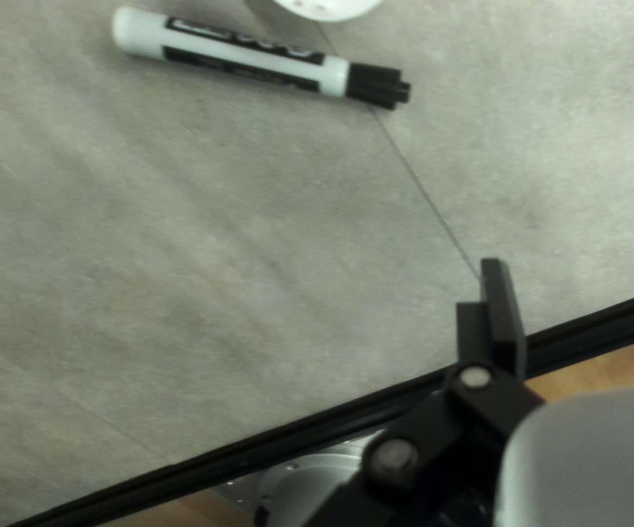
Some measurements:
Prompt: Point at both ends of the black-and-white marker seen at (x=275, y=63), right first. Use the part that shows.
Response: (x=409, y=94) and (x=112, y=26)

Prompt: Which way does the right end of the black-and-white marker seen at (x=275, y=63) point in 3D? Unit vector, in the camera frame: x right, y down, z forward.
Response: (0.98, 0.17, -0.09)

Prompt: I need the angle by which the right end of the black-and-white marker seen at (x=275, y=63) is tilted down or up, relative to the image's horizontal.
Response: Down by 13 degrees.

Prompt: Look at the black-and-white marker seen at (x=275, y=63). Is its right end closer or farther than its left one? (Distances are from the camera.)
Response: Closer.

